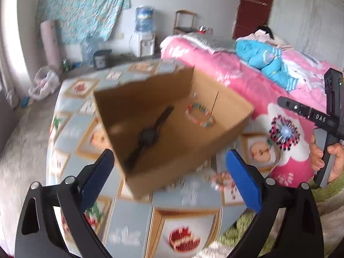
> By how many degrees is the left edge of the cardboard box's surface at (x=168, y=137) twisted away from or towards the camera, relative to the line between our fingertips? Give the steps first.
Normal (right, down, forward): [0.10, -0.66, -0.74]
Line between the fingertips: [1.00, 0.00, 0.04]
Result: 4 degrees towards the camera
